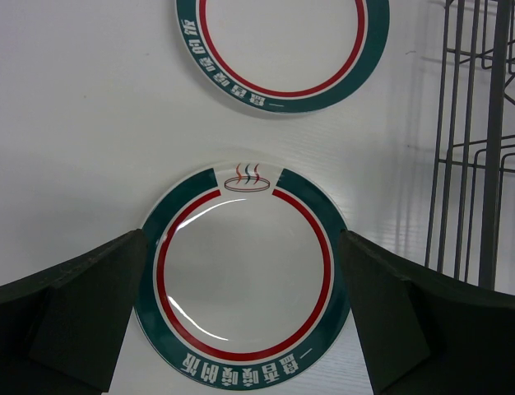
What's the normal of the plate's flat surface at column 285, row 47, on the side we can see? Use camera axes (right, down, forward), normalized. x=0.12, y=-0.07, z=-0.99
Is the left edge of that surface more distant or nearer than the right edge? nearer
